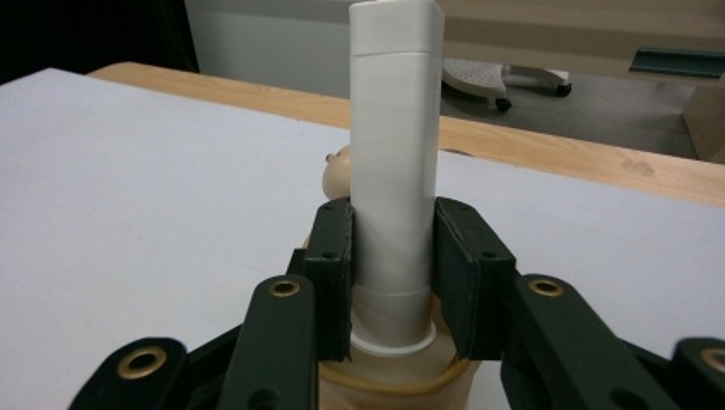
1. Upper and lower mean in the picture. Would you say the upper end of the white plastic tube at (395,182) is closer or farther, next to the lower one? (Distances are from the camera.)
closer
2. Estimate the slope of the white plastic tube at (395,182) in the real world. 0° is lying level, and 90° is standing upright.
64°
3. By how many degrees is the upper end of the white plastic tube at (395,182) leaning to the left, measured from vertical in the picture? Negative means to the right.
-1
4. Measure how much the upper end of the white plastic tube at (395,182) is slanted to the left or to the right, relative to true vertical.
0°
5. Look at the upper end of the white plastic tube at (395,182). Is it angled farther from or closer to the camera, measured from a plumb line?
farther from the camera
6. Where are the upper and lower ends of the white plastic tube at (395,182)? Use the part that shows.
(398,0) and (392,355)
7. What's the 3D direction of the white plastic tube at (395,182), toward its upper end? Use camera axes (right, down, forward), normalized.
(-0.01, -0.97, -0.25)
